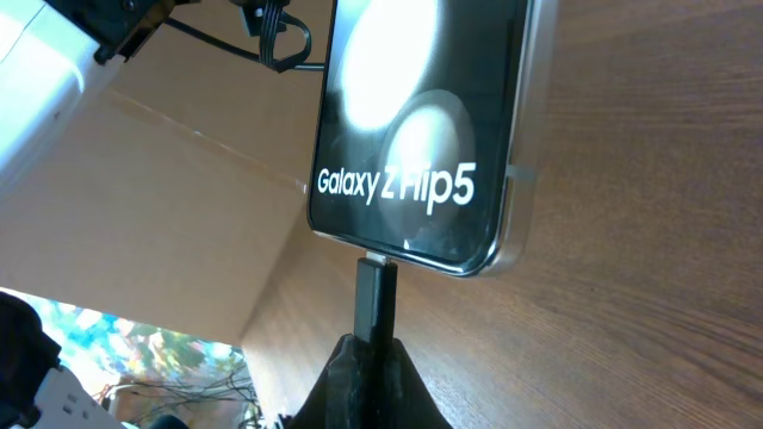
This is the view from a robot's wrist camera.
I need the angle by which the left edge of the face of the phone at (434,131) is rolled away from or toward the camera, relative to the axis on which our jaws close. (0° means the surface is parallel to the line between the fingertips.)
away from the camera by 50 degrees
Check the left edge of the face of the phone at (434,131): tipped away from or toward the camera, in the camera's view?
away from the camera
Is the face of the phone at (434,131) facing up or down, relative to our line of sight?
up
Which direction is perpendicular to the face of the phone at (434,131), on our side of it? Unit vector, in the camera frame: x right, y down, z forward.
x=-0.76, y=-0.11, z=-0.64
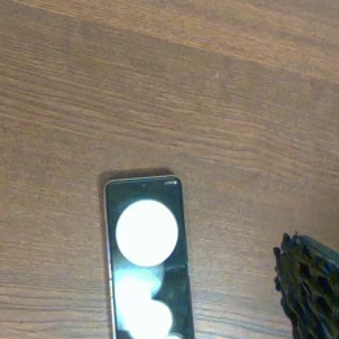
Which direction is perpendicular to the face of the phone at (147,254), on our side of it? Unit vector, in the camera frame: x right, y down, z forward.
x=0.35, y=0.01, z=-0.94
